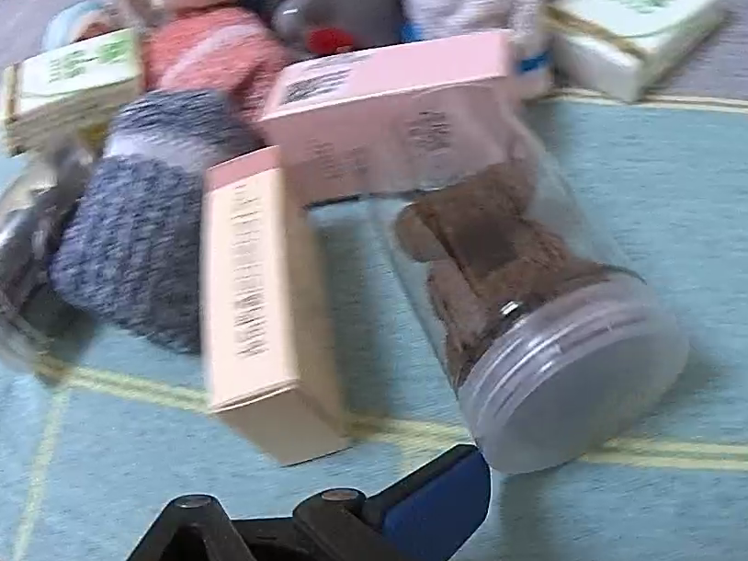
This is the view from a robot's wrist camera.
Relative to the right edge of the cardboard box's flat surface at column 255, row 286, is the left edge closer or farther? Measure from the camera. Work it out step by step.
Normal (right, down, forward): [-0.33, -0.52, -0.79]
Result: Farther.
